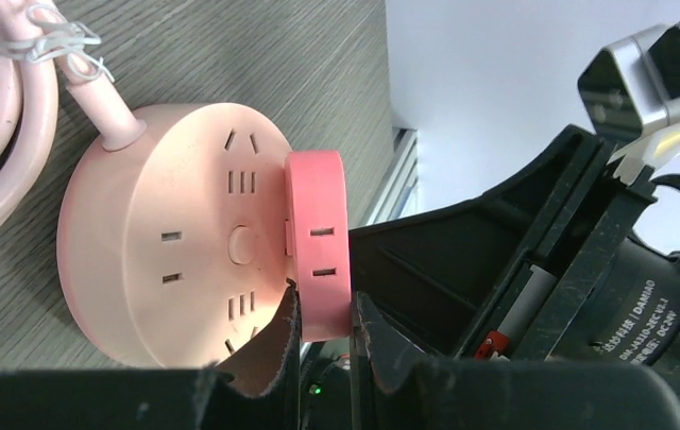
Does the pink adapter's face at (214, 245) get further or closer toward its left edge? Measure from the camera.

Closer

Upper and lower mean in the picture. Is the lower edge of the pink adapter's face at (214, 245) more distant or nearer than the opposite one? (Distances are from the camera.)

More distant

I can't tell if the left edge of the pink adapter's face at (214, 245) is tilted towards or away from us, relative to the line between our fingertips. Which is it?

Towards us

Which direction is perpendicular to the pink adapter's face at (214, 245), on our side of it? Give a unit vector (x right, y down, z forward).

[0.87, 0.12, -0.48]

